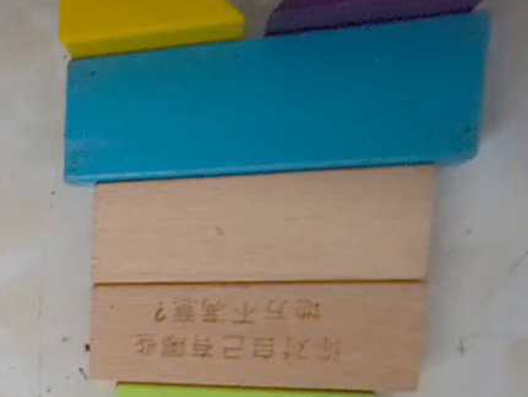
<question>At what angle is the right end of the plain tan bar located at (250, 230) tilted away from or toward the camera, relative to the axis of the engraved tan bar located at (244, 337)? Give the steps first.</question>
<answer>Ends: right (434, 222); left (93, 238)
Axis, left to right (right, down, forward): [1.00, 0.00, 0.05]
Other ends: right (424, 345); left (91, 330)
Other axis, left to right: [1.00, 0.05, 0.05]
Result: 0°.</answer>
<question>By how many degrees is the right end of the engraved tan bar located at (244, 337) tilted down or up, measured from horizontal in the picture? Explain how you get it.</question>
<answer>Ends: right (424, 345); left (91, 330)
Result: 2° down.</answer>
